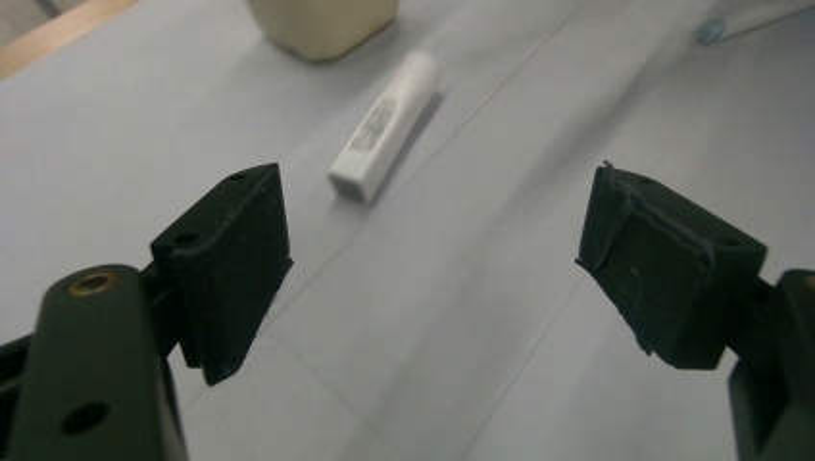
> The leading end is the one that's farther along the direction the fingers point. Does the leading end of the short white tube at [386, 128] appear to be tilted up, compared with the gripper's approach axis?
Yes
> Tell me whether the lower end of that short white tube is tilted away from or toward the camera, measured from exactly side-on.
Toward
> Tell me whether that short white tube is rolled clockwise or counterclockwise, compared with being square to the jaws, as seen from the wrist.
Clockwise
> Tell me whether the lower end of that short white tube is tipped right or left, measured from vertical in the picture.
Left
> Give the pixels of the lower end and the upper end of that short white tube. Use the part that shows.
[343, 195] and [431, 58]
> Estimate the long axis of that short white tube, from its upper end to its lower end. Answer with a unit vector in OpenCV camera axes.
[-0.44, 0.81, -0.39]
